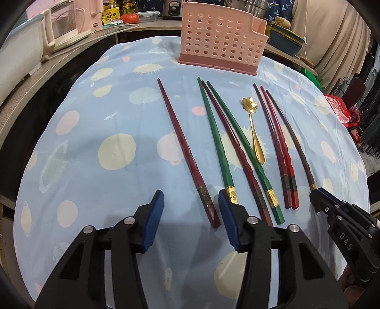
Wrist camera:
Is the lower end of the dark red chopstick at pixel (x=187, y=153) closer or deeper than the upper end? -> Closer.
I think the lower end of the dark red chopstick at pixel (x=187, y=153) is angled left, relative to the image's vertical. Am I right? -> Nope.
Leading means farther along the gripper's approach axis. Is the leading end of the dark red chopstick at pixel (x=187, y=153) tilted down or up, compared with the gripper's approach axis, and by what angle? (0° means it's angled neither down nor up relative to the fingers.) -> Up by 44 degrees.
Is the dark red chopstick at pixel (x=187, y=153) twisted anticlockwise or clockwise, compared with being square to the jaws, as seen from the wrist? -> Anticlockwise.
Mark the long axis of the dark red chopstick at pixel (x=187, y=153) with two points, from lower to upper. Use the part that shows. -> (x=217, y=227) and (x=157, y=78)
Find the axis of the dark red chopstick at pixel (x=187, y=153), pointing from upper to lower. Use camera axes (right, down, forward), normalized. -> (0.33, 0.81, -0.48)
